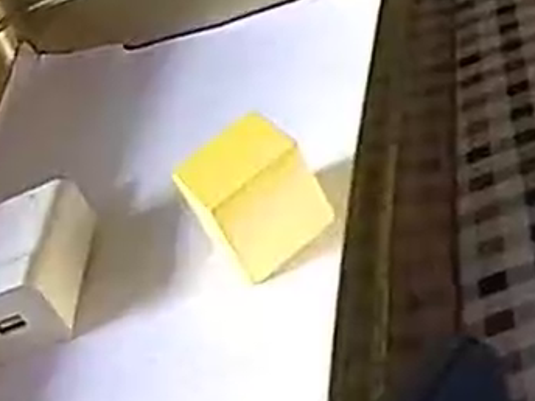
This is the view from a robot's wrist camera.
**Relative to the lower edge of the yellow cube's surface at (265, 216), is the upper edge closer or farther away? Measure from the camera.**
closer

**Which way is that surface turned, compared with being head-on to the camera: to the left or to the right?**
right

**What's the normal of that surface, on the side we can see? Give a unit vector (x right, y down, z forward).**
[0.38, 0.31, -0.87]

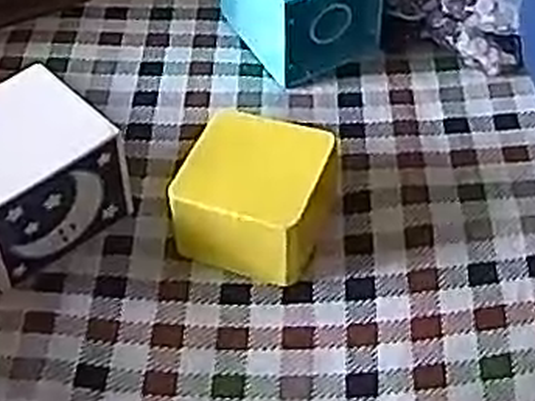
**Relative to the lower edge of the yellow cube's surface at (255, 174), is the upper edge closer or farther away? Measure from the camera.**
farther away

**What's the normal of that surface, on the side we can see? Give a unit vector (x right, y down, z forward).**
[-0.04, -0.58, -0.82]

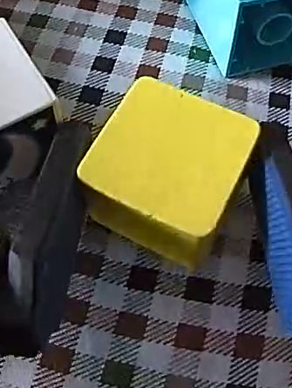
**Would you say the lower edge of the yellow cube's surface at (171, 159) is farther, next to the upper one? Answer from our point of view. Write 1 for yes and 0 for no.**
0

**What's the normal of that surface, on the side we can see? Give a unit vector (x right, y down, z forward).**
[-0.03, -0.36, -0.93]

